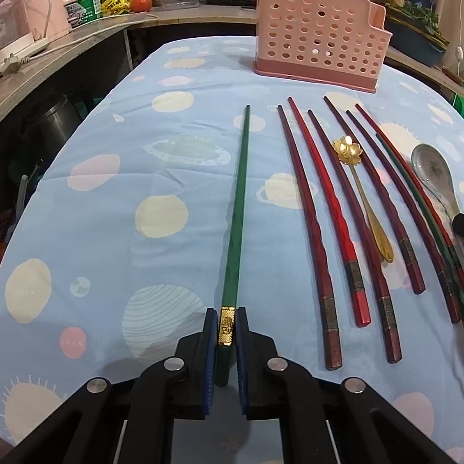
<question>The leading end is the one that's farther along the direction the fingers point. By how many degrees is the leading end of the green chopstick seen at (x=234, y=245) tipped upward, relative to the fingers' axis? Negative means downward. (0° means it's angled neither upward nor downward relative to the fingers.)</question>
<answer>45</answer>
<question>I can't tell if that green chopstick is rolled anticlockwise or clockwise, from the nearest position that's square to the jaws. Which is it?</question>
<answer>clockwise</answer>
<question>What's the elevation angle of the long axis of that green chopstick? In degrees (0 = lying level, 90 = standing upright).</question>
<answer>1 degree</answer>
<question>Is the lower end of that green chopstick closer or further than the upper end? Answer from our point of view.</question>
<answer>closer</answer>
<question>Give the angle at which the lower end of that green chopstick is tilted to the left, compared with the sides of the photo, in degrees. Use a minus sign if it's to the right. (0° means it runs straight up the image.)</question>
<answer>6</answer>
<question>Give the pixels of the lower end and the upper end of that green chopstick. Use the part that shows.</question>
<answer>(x=219, y=386) and (x=247, y=104)</answer>
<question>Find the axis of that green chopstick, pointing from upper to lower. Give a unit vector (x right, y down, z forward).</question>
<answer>[-0.09, 0.83, -0.55]</answer>
